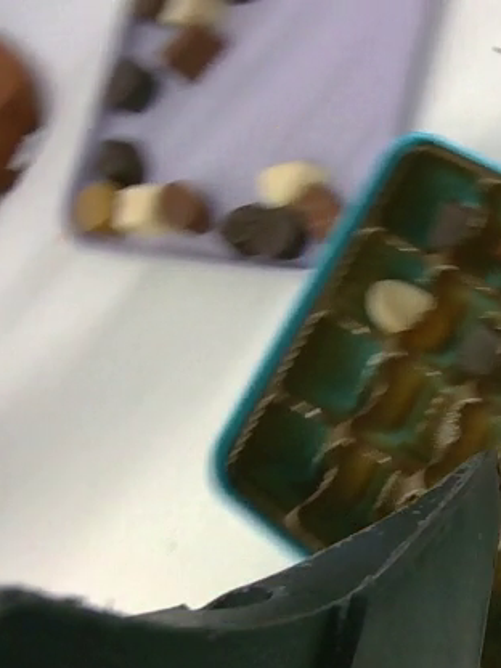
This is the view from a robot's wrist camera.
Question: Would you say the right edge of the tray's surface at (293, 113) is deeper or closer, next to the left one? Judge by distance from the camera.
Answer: Closer.

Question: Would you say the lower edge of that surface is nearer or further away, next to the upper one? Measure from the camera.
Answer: Nearer.

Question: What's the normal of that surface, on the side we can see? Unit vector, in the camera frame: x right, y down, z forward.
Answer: x=-0.68, y=-0.24, z=-0.70

